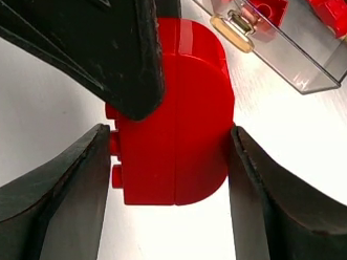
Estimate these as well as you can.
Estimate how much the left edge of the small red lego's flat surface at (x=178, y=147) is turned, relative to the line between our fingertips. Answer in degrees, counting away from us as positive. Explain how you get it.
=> Normal (right, down, forward): [0.01, 0.59, -0.81]
Line between the fingertips: [1.00, 0.01, -0.03]
Result: -3
